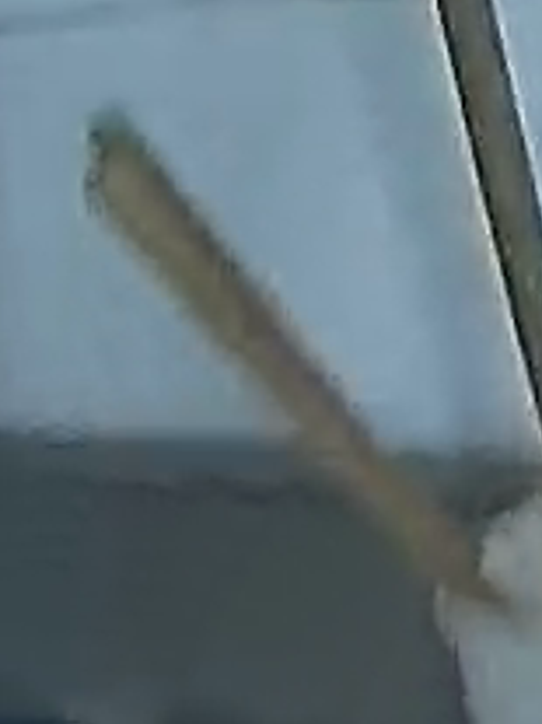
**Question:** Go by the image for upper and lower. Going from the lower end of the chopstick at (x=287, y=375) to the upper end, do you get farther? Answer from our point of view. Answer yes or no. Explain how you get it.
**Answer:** Ends: upper (x=83, y=130); lower (x=496, y=618)
Axis, lower to upper (right, down, forward): (-0.64, -0.74, -0.23)
Result: No

